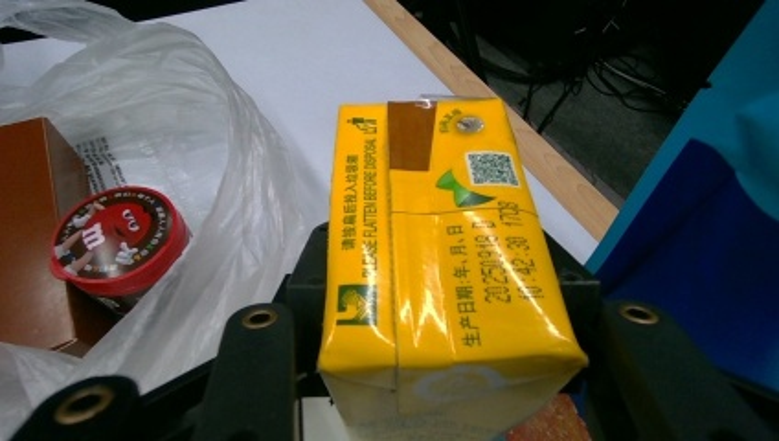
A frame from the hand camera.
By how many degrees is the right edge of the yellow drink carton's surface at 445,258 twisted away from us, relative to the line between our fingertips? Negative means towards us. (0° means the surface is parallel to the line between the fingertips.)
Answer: -5
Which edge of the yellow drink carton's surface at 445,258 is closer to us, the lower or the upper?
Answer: The lower edge
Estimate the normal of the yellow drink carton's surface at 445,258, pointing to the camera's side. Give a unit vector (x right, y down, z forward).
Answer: x=-0.07, y=-0.50, z=-0.87
